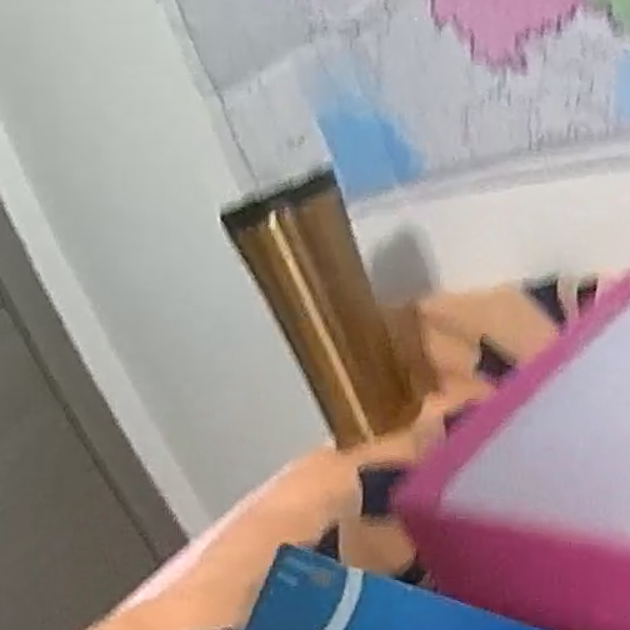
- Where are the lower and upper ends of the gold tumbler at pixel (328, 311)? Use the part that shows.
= (385, 434) and (272, 190)
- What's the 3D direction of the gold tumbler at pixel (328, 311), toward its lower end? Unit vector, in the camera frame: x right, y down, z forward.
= x=0.42, y=0.88, z=0.24
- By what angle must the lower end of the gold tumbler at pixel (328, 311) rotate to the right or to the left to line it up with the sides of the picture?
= turn it 25° left
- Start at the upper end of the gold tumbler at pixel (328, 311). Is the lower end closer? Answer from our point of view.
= no
